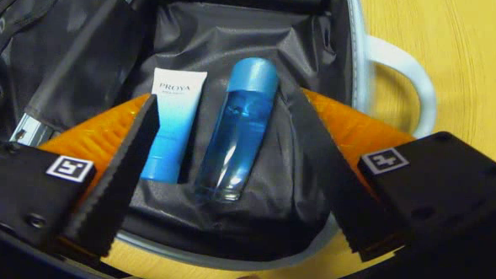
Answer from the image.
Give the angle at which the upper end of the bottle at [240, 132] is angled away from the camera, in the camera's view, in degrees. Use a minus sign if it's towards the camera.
0
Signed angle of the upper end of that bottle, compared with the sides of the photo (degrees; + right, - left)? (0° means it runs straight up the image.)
18
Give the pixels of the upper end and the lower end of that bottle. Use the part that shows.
[260, 58] and [215, 202]
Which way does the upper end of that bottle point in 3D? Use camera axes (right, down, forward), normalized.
x=0.24, y=-0.97, z=-0.03
